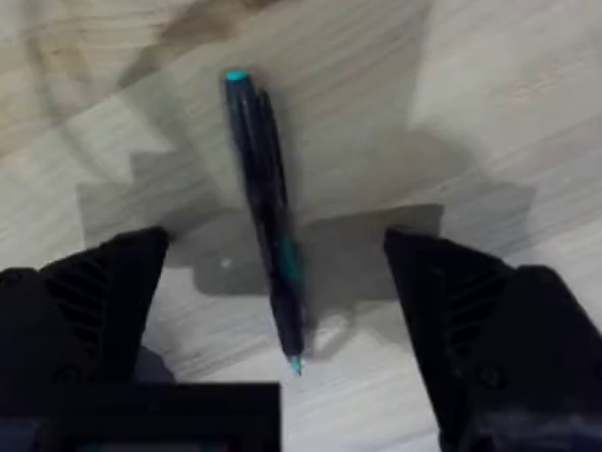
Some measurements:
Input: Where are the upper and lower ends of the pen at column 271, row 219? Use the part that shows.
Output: column 242, row 68 and column 300, row 374
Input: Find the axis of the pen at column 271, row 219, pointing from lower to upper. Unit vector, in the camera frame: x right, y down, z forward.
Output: x=-0.14, y=-0.87, z=-0.47
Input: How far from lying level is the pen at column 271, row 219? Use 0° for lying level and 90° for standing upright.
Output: 0°
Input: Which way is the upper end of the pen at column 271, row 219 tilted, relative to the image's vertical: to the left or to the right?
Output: left
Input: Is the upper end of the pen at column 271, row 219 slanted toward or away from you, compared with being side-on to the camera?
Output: toward
